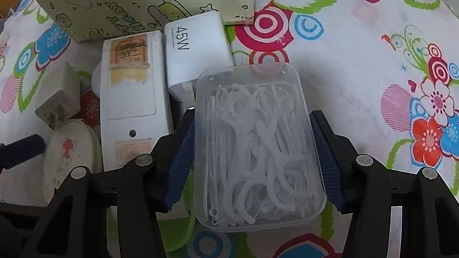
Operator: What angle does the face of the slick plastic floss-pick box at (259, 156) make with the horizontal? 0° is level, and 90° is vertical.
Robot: 6°.
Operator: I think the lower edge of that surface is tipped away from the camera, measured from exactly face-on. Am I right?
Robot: No.
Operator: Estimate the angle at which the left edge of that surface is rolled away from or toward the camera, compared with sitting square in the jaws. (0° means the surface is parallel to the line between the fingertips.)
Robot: Away by 1°.
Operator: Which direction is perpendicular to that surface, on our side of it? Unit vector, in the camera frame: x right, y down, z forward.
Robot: x=-0.10, y=-0.36, z=-0.93
